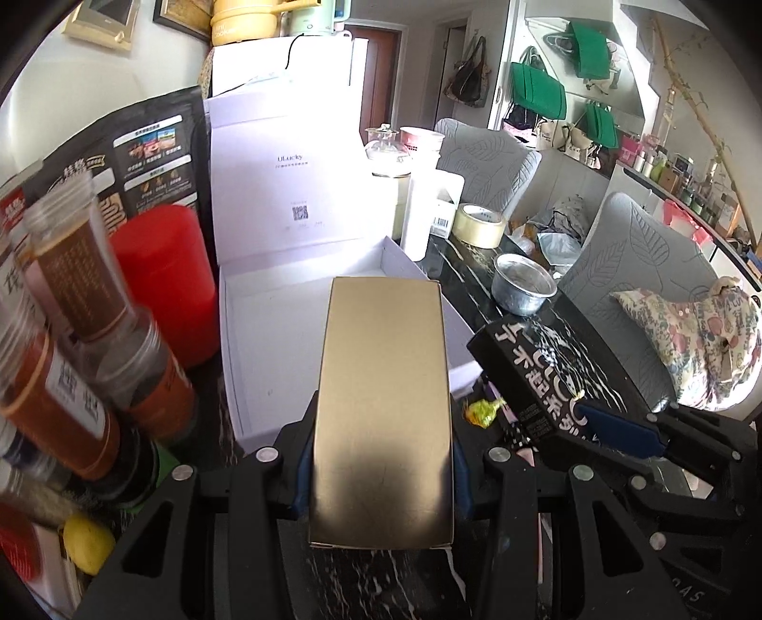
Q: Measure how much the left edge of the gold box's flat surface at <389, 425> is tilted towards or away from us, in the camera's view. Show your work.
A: Normal (right, down, forward): (0.06, -0.52, -0.85)
Result: 5 deg towards us
